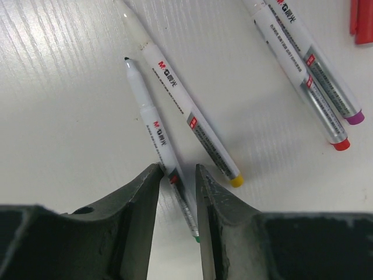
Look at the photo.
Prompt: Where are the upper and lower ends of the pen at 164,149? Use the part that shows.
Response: 126,57 and 201,240

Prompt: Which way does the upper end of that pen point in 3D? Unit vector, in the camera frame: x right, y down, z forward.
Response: x=-0.34, y=-0.91, z=-0.25

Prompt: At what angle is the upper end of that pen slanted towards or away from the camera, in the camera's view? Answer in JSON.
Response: {"direction": "towards", "degrees": 17}

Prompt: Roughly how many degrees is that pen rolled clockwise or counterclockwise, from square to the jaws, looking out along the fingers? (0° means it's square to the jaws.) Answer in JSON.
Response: {"direction": "counterclockwise", "degrees": 23}

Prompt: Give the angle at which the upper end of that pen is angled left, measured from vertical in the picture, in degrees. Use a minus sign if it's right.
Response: 22

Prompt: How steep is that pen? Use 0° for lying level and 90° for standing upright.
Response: 2°

